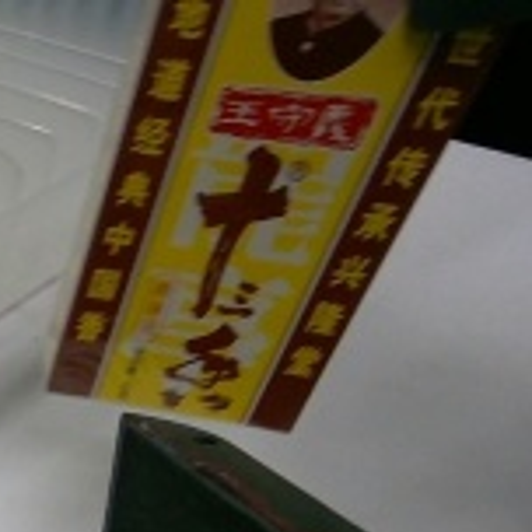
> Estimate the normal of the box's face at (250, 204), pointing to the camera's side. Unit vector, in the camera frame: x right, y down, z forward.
(0.22, 0.39, -0.89)
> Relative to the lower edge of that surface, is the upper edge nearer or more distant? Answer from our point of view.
nearer
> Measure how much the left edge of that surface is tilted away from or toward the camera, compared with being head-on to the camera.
13 deg toward the camera
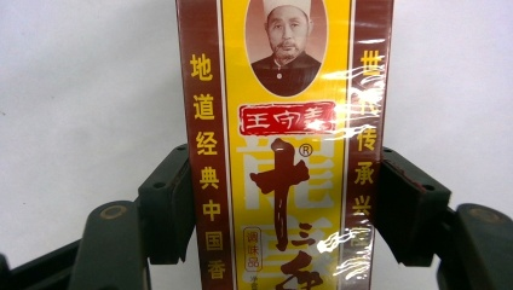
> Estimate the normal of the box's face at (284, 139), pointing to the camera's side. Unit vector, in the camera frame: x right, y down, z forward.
(0.00, 0.23, -0.97)
